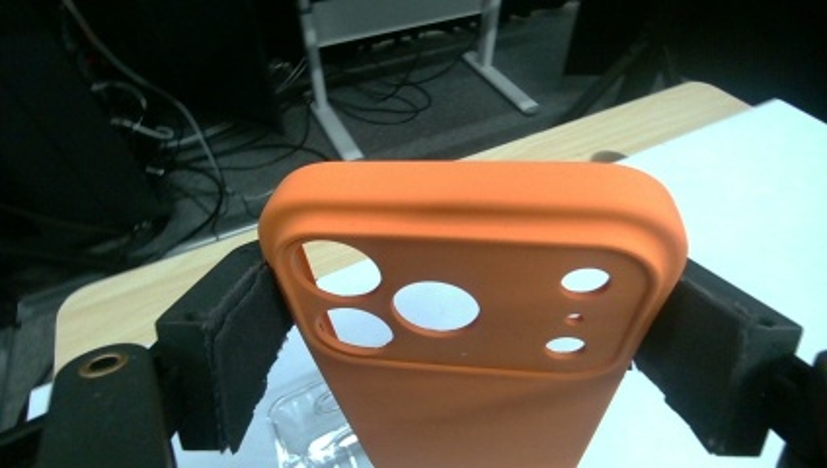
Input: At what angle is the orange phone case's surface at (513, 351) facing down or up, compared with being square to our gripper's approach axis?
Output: 22 degrees down
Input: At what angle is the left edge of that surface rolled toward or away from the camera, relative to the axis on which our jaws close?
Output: 8 degrees away from the camera
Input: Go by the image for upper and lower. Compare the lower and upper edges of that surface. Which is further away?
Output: the lower edge
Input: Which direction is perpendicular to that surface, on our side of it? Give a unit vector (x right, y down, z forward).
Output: [-0.13, 0.64, -0.75]
